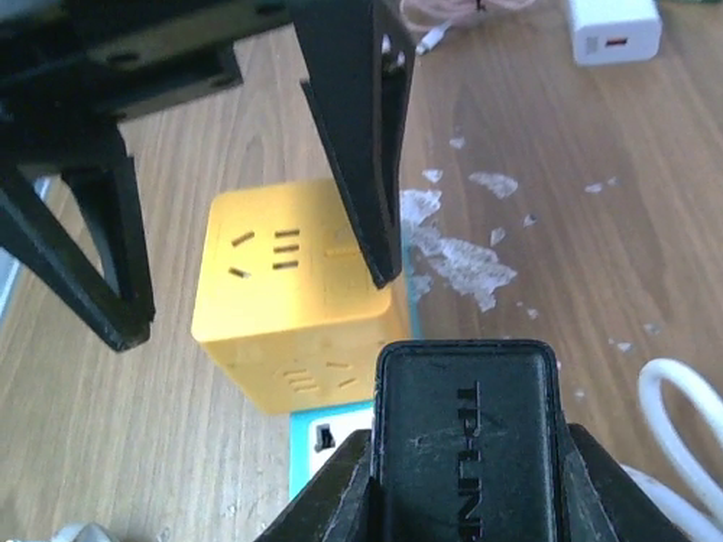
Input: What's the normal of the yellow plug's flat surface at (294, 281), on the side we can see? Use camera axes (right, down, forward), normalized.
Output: (-0.20, -0.56, -0.80)
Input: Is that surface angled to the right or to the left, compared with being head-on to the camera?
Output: To the left
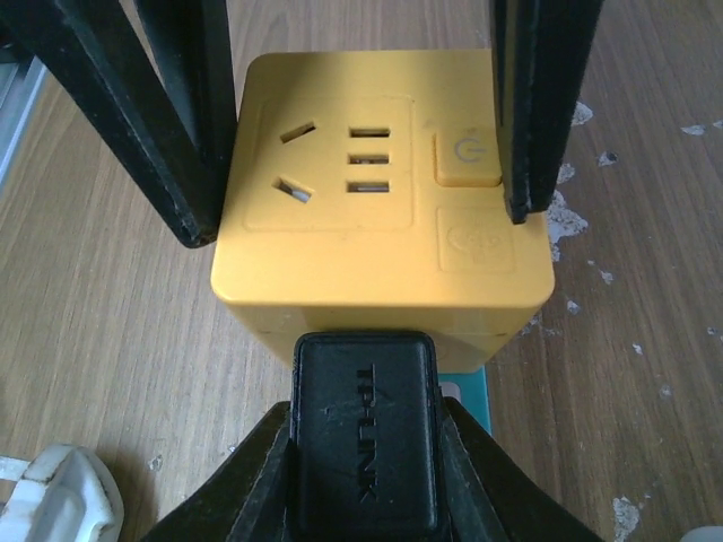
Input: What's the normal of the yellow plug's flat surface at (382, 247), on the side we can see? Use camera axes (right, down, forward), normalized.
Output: (-0.05, -0.39, -0.92)
